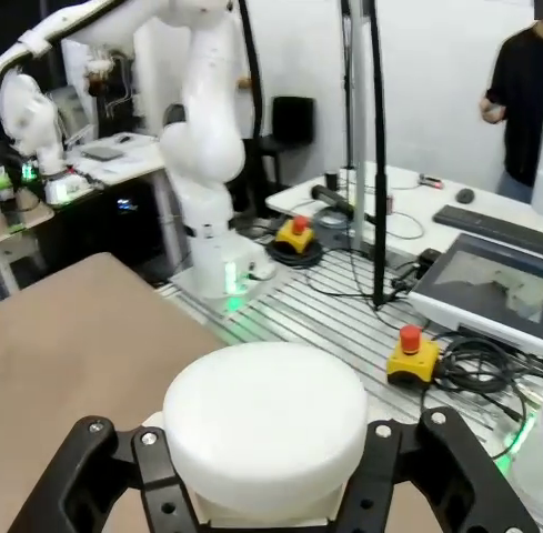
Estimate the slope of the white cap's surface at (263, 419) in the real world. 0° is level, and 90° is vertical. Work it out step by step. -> Normal (right, down, forward): (-0.07, -0.89, -0.45)
Up: (-0.09, -0.85, -0.51)
Result: 4°
